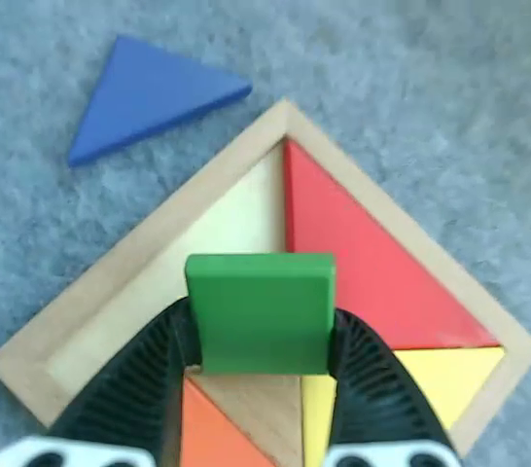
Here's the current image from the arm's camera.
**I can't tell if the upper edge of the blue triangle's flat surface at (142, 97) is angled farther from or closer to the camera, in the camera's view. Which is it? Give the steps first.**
Normal (right, down, forward): (0.21, -0.19, -0.96)
Result: Farther.

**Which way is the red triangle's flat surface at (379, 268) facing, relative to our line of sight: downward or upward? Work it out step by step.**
Normal (right, down, forward): (0.18, -0.21, -0.96)
Result: Up.

